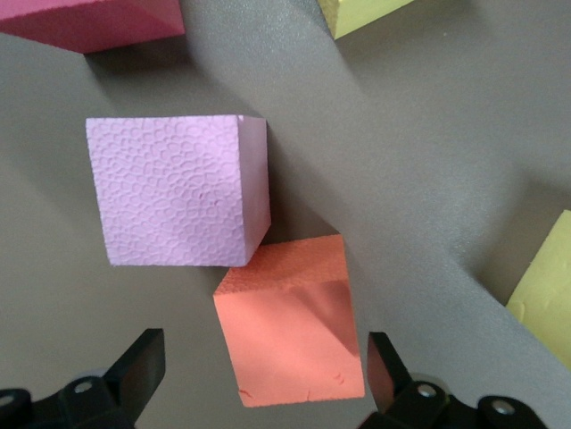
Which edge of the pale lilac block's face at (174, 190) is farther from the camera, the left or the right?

The left edge

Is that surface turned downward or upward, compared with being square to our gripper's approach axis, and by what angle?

Downward by 11°

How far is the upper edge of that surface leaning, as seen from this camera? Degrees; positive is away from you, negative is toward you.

-13

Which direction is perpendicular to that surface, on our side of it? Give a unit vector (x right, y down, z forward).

[-0.09, 0.26, -0.96]

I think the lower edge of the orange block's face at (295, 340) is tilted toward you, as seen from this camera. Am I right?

No

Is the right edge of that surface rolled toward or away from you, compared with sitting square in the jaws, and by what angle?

Toward me by 5°

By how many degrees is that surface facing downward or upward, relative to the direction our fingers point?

Downward by 11°

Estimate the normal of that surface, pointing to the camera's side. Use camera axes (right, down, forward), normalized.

[-0.09, 0.26, -0.96]

